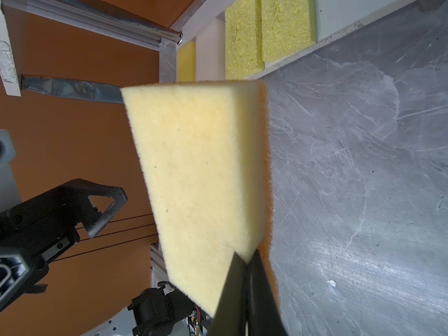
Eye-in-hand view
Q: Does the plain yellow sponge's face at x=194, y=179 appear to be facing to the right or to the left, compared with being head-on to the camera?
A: Left.
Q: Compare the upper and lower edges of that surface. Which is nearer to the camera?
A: Upper.
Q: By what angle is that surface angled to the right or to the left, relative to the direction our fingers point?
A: Left by 36 degrees.
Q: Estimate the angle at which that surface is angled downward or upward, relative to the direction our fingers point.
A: Up by 6 degrees.
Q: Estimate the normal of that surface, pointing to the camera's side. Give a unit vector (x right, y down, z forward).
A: [-0.65, 0.40, -0.65]
